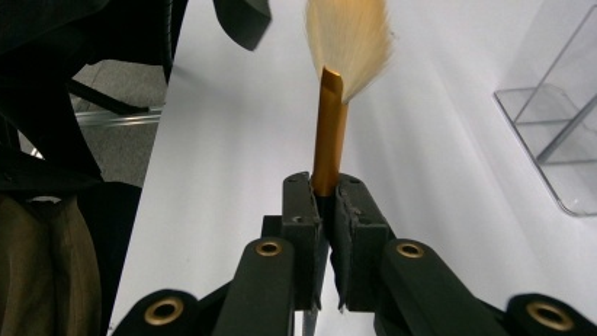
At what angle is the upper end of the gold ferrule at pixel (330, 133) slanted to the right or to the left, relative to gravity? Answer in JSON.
{"direction": "right", "degrees": 3}
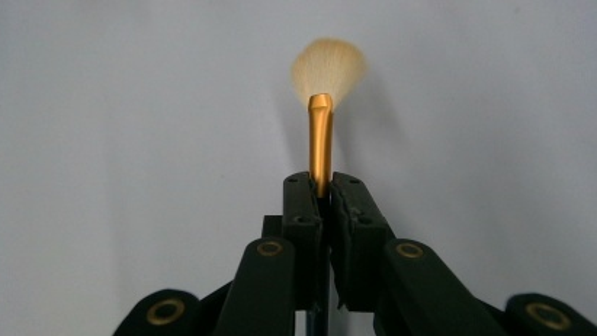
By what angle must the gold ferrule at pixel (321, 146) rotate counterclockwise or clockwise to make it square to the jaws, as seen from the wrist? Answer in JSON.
{"turn": "CW", "degrees": 1}
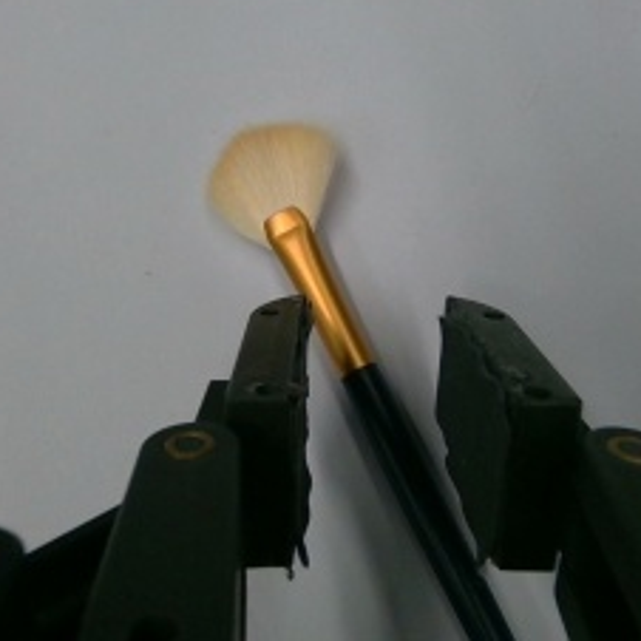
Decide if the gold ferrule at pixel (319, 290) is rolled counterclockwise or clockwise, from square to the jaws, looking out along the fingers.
CCW
